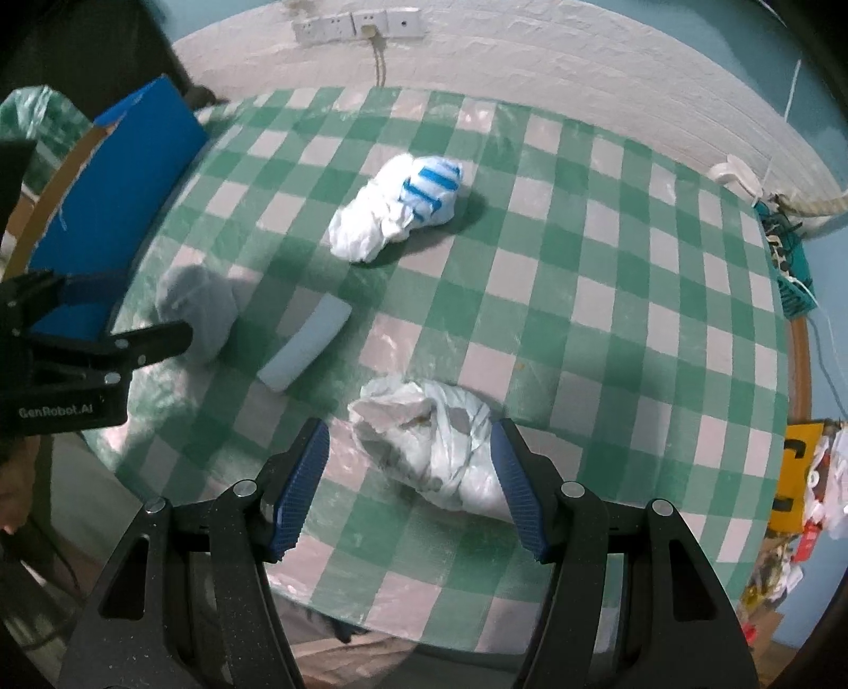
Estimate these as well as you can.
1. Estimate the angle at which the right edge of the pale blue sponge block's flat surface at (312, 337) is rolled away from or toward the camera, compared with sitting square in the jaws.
Toward by 1 deg
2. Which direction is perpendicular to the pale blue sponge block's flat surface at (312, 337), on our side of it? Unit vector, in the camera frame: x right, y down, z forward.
(0.03, -0.32, -0.95)
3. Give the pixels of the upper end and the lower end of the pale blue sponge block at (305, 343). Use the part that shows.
(344, 299) and (268, 388)
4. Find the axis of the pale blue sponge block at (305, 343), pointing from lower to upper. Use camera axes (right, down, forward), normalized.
(0.58, -0.75, 0.31)
